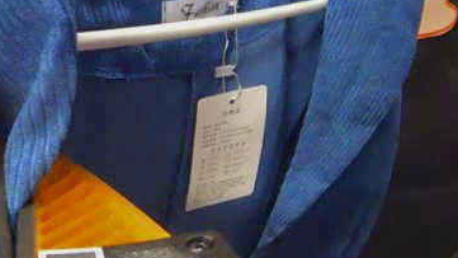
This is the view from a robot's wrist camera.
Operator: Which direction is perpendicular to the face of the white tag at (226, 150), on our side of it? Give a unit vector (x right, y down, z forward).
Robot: (0.47, 0.32, -0.83)
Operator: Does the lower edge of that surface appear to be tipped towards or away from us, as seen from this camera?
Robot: away
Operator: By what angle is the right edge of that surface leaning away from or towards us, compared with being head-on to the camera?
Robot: away by 30 deg
